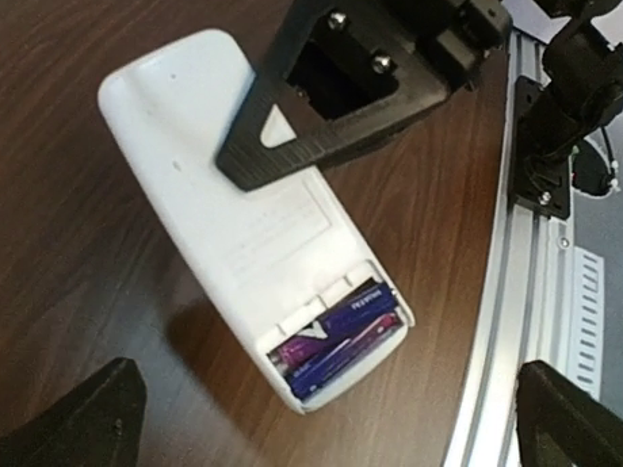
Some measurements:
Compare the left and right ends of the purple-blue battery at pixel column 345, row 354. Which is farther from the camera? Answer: Right.
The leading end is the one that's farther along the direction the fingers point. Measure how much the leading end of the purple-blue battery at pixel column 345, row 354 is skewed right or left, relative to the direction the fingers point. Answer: 57° right.
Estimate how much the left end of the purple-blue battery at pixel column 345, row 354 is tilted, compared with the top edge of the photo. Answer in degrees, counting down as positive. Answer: 34
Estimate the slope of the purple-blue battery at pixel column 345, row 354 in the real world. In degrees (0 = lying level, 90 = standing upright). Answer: 9°.
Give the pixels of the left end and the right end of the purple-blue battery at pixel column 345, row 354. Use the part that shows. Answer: column 290, row 390 and column 398, row 316
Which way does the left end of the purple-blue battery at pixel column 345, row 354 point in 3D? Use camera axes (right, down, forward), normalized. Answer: x=-0.83, y=0.49, z=-0.27
